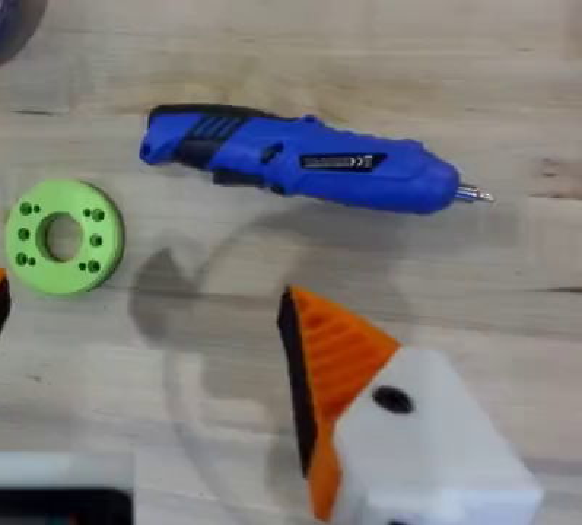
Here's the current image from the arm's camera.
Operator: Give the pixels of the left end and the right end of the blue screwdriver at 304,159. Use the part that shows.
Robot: 145,127 and 494,198
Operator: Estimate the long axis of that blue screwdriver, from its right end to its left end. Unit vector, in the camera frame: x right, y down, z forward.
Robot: [-0.97, -0.26, -0.03]
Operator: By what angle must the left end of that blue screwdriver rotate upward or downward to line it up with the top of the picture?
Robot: Turn it down by 12°
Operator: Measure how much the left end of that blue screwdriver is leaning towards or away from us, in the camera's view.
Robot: 0°
